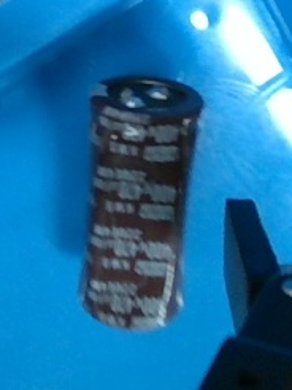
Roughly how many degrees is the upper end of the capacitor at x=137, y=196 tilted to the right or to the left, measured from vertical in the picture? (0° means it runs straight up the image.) 4 degrees right
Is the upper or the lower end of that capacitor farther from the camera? lower
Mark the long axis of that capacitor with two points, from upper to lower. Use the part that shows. x=145, y=76 and x=129, y=329
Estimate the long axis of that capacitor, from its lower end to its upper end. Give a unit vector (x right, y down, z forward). x=0.06, y=-0.86, z=-0.51
